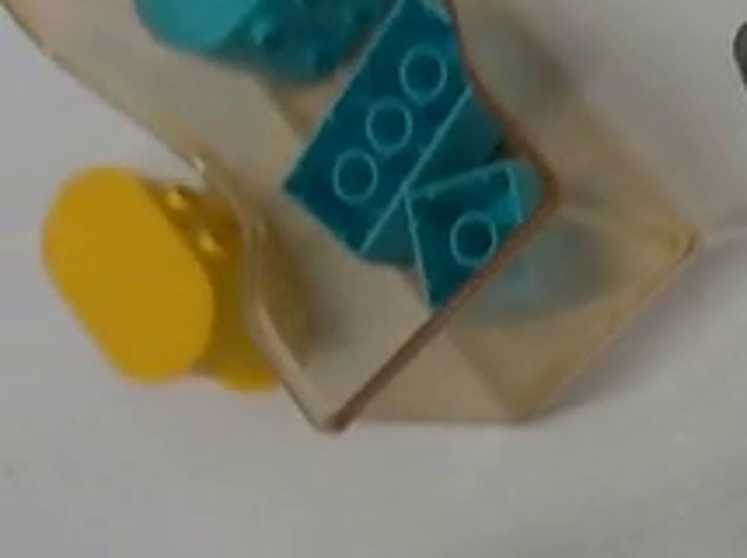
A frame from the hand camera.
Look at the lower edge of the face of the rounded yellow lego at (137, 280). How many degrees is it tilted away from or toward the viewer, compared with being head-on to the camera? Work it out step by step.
Normal (right, down, forward): (-0.66, -0.13, -0.74)
Result: 10° toward the viewer
